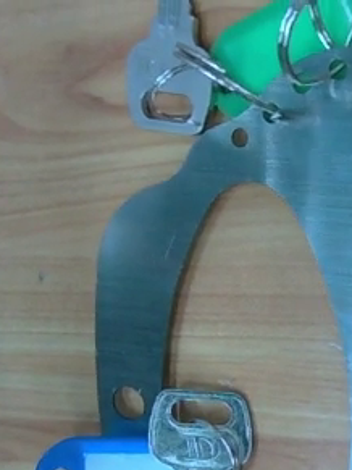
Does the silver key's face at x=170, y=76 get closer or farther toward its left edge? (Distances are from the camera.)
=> Farther.
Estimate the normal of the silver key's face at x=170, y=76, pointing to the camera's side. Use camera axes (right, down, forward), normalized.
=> [-0.63, 0.03, -0.77]
